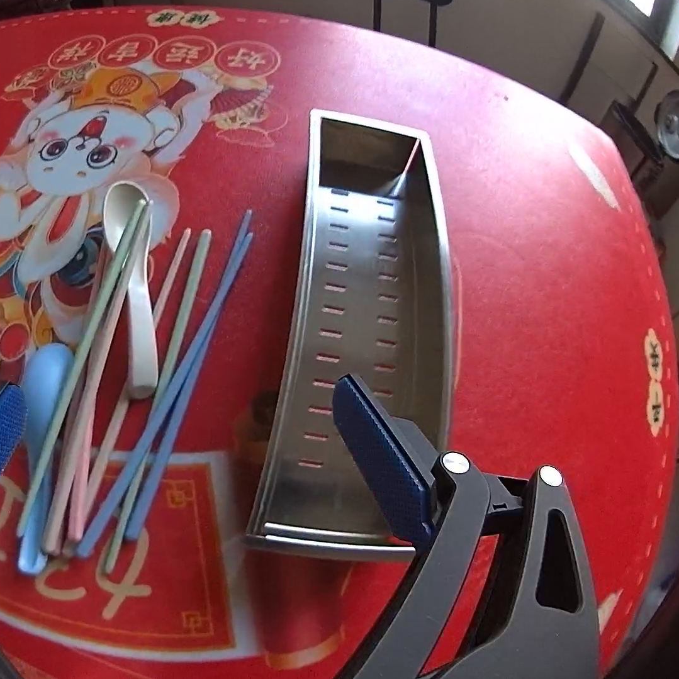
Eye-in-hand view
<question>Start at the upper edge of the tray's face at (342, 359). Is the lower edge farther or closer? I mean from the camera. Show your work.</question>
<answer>Normal (right, down, forward): x=0.25, y=-0.32, z=-0.91
Result: closer</answer>
